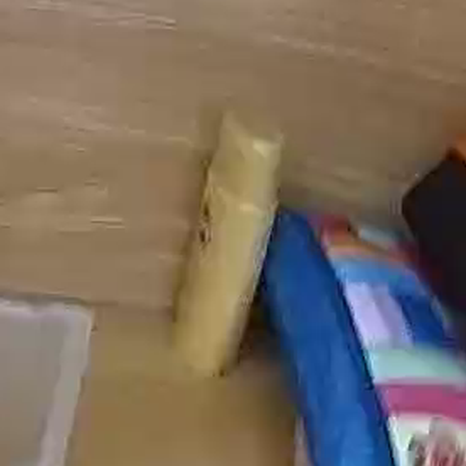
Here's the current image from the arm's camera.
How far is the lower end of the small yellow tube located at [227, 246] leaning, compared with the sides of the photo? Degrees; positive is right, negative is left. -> -13
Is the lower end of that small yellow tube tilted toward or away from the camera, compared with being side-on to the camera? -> Away from the camera.
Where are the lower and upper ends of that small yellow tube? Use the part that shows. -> [194, 375] and [254, 117]
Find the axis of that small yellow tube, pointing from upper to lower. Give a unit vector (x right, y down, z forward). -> x=-0.22, y=0.87, z=0.44
